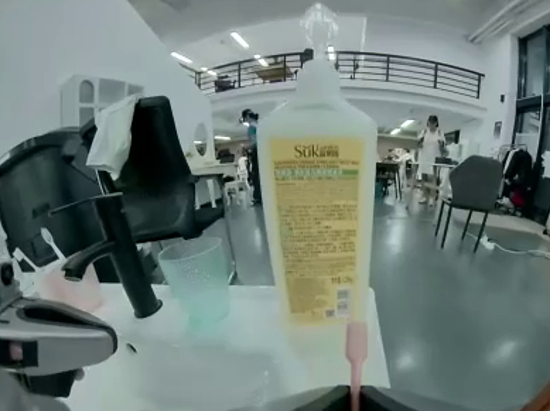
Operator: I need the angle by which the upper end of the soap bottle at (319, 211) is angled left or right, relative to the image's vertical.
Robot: 4° left.
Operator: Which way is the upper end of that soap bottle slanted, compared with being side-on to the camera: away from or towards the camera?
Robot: Towards the camera.
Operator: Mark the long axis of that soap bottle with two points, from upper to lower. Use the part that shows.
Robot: (311, 54) and (332, 350)
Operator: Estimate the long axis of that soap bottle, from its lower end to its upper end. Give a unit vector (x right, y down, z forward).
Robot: (-0.13, -0.98, -0.12)
